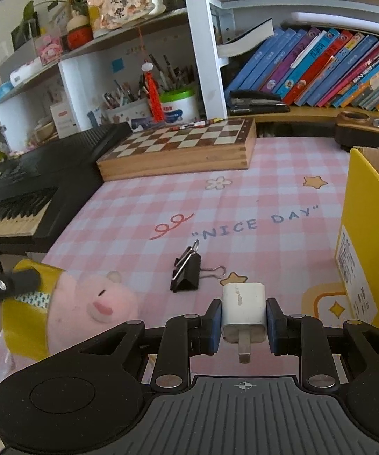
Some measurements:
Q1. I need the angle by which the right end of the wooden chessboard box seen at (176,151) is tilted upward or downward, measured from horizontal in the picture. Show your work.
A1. Ends: right (257,143); left (98,165)
Result: 8 degrees up

